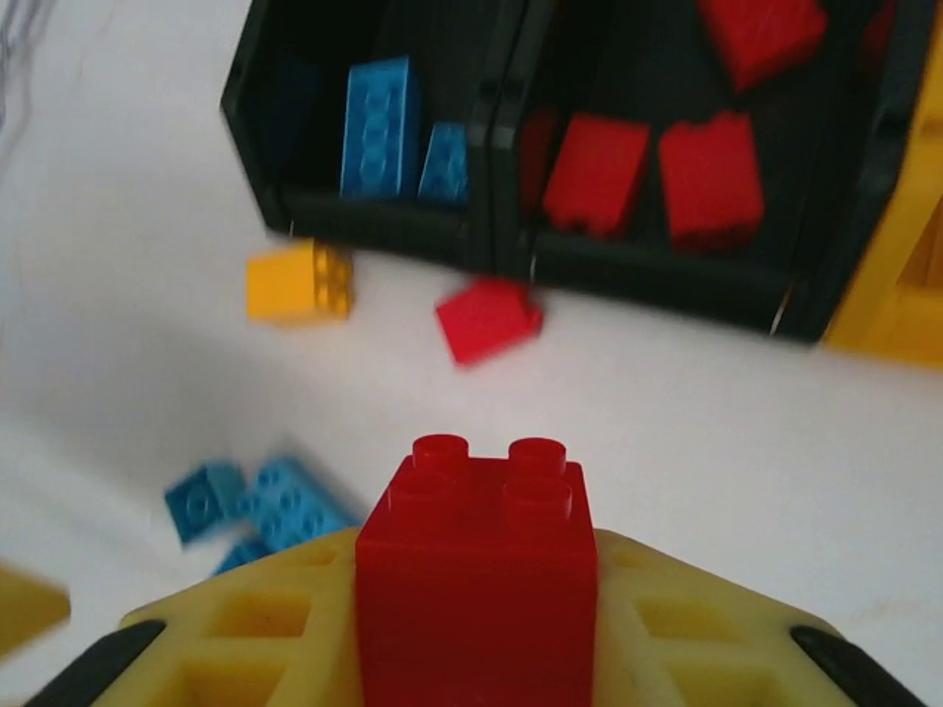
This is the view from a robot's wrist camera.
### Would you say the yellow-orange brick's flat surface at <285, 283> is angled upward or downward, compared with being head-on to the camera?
up

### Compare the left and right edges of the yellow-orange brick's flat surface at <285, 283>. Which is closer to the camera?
right

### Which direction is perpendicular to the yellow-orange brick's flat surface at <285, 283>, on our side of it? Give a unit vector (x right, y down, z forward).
(-0.29, -0.11, -0.95)

